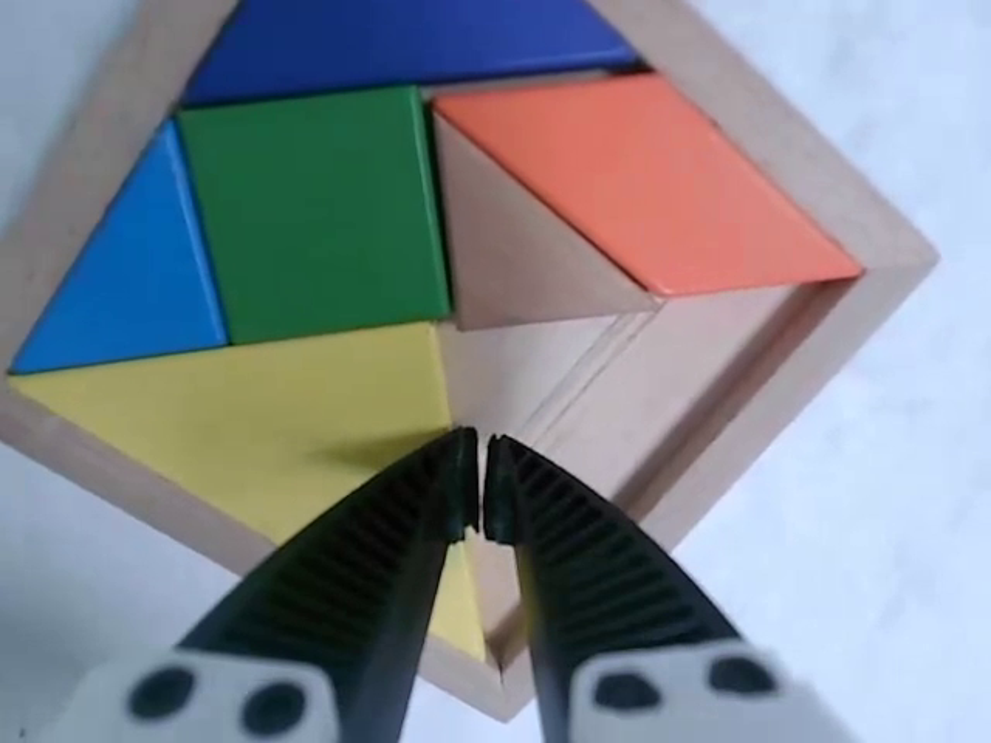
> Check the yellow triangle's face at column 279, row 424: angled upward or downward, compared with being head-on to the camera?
downward
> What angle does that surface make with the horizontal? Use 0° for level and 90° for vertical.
2°
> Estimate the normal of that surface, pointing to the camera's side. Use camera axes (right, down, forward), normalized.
(0.08, 0.32, -0.94)
